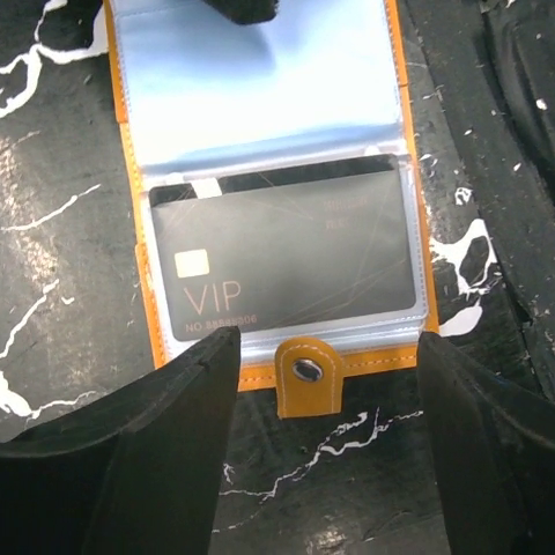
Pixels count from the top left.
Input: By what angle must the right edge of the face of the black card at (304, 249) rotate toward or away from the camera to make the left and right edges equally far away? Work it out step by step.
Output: Normal (right, down, forward): [-0.09, 0.04, -1.00]
Result: turn it 2 degrees away from the camera
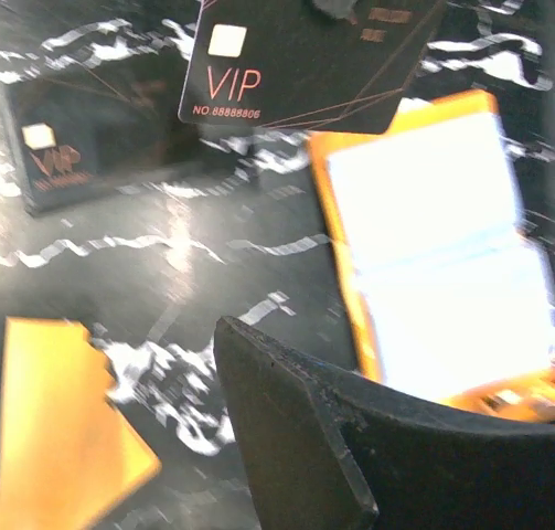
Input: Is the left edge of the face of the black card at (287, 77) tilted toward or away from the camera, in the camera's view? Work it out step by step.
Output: Normal (right, down, forward): [0.44, 0.54, -0.72]
Result: toward
